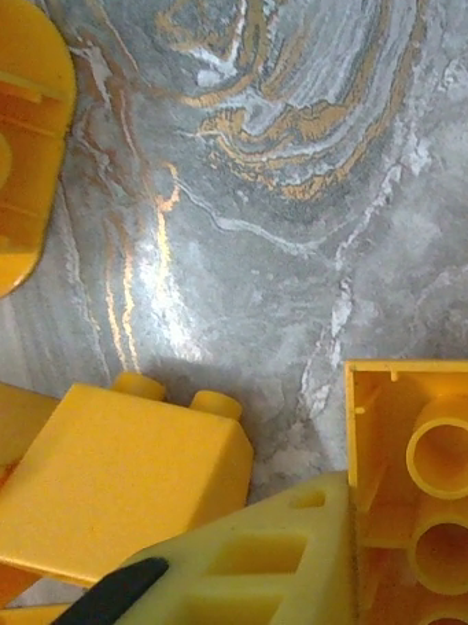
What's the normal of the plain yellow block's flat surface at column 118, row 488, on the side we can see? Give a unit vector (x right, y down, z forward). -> x=-0.10, y=-0.51, z=-0.85
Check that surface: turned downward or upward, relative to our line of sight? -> up
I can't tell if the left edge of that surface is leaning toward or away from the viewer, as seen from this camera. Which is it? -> away
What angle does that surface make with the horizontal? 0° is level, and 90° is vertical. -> 41°
